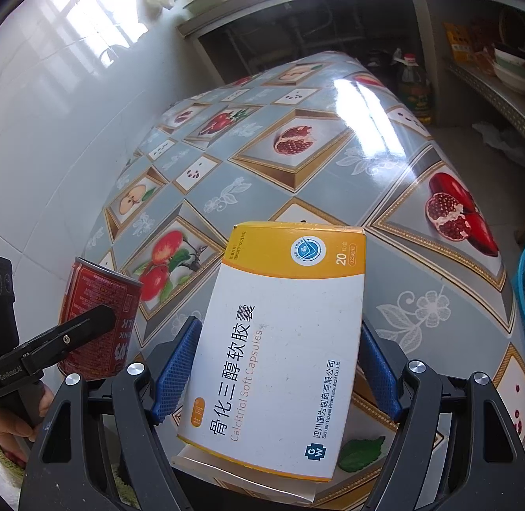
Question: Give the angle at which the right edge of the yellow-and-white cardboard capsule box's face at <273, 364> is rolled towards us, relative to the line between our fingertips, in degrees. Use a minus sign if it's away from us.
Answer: 13

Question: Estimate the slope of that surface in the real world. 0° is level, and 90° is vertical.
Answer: 8°

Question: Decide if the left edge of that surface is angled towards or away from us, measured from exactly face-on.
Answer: away

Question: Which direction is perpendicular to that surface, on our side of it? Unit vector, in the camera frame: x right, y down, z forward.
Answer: [-0.27, -0.51, -0.82]

